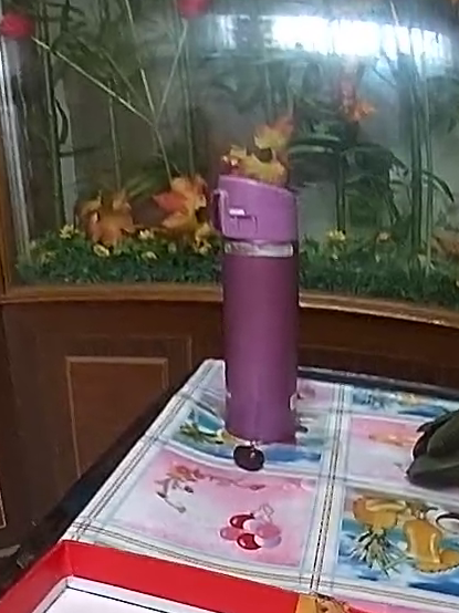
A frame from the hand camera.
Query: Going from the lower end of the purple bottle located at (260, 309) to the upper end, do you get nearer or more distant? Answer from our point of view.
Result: Nearer
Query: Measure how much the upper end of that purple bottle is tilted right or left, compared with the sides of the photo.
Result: 2° left
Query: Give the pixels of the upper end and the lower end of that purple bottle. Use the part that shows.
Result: (253, 176) and (261, 443)
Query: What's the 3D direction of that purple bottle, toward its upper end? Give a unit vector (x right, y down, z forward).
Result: [-0.02, -0.98, -0.21]
